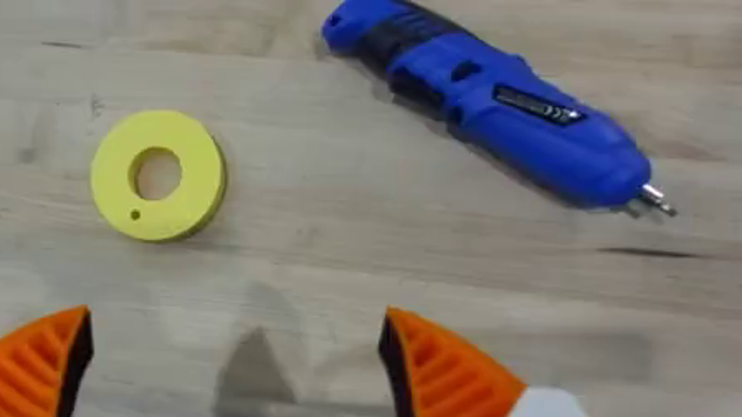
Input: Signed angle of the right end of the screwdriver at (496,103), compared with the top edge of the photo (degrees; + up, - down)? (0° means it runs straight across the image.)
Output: -32
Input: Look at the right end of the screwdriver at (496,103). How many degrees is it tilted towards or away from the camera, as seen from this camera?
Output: towards by 4 degrees
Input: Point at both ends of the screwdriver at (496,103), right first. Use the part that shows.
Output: (675,216) and (335,3)
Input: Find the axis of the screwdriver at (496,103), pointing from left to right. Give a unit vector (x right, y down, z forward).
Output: (0.80, 0.59, -0.12)
